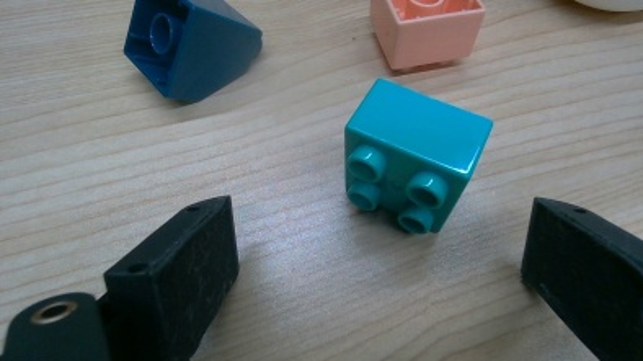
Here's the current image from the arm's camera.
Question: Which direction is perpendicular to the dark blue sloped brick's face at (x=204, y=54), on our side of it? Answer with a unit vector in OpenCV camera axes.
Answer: (0.63, 0.65, -0.43)

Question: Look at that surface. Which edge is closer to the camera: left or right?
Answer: left

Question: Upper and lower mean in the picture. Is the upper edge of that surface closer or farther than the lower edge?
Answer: closer

